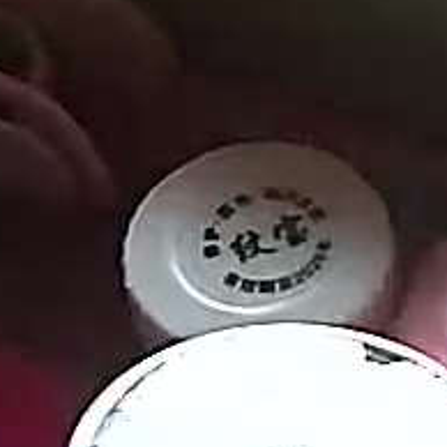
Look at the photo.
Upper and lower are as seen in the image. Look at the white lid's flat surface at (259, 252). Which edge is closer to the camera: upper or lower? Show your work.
Normal (right, down, forward): x=-0.13, y=-0.62, z=-0.77
Result: Lower
